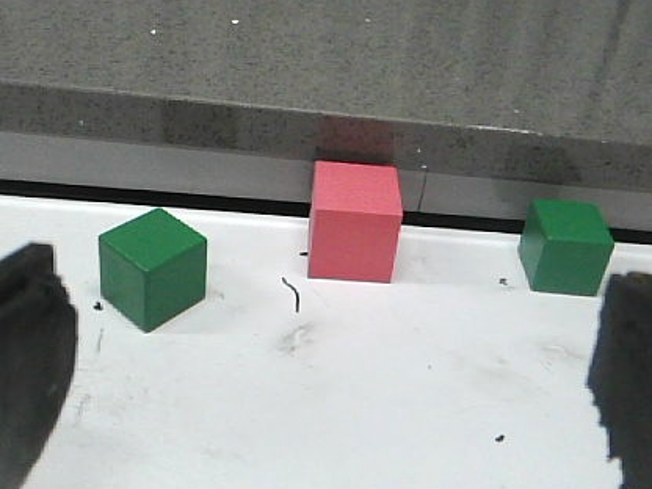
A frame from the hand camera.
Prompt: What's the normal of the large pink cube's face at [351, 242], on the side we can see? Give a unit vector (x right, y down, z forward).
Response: [-0.01, 0.63, -0.77]

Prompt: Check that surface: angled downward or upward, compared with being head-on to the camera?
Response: Downward

